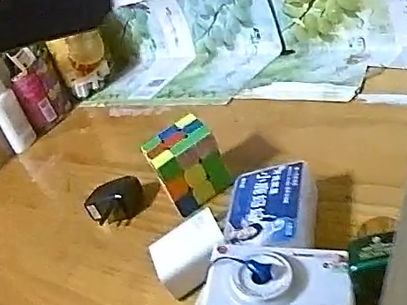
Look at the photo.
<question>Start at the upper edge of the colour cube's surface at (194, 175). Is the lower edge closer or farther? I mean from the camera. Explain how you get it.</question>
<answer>Normal (right, down, forward): (0.31, 0.34, -0.89)
Result: Farther</answer>
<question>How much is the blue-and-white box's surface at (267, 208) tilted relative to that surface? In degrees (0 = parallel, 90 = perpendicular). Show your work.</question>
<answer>Normal (right, down, forward): (-0.40, -0.78, -0.48)
Other normal: (0.31, 0.34, -0.89)
Result: 88°</answer>
